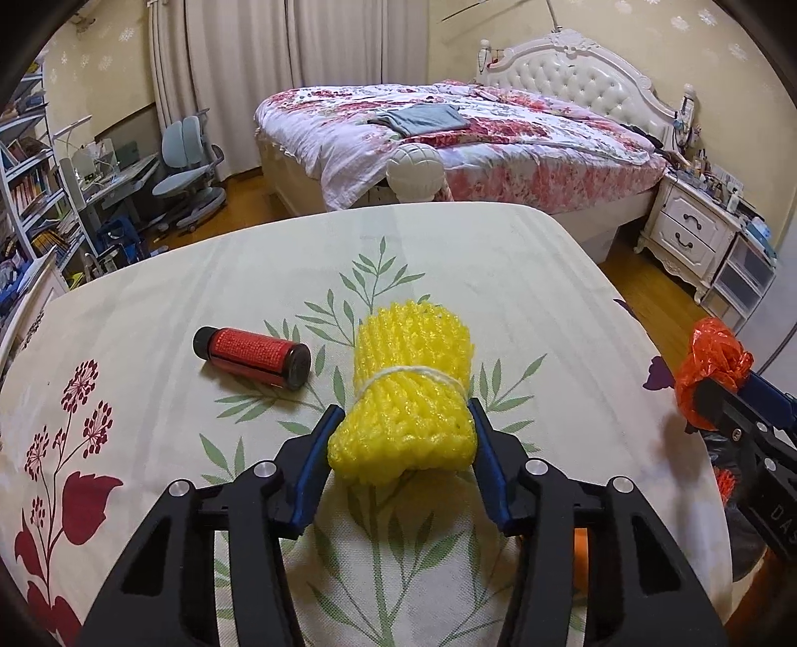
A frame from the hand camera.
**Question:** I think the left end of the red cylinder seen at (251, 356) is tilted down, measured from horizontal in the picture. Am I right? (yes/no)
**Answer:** No

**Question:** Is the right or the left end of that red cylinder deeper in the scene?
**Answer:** Left

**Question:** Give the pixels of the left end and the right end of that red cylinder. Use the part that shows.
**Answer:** (194, 337) and (309, 373)

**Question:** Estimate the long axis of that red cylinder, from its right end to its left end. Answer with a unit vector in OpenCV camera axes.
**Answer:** (-0.96, -0.19, 0.19)

